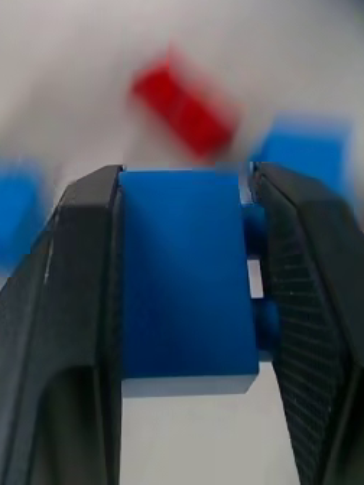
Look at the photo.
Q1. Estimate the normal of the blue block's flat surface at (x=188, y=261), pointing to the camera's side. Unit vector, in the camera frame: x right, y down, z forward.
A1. x=0.00, y=-0.39, z=-0.92

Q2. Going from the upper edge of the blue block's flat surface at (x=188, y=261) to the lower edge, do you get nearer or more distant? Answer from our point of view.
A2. Nearer

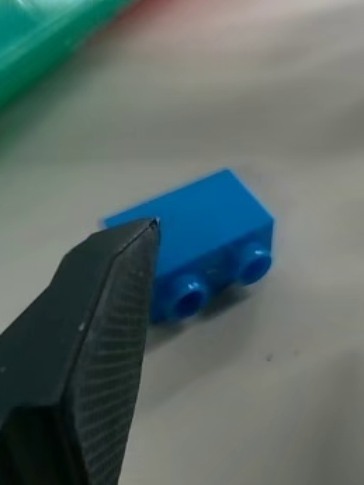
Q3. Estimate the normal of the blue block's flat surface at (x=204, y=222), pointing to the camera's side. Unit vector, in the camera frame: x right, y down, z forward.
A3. x=-0.18, y=-0.65, z=-0.74

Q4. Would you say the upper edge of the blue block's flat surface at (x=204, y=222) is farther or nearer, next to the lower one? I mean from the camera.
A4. Farther

